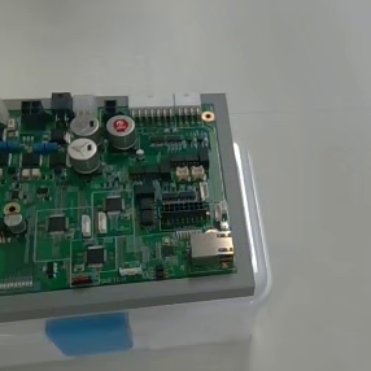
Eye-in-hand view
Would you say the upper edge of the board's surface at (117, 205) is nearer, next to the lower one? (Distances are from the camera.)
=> No
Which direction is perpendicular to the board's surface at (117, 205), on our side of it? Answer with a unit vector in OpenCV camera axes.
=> x=-0.06, y=-0.56, z=-0.83
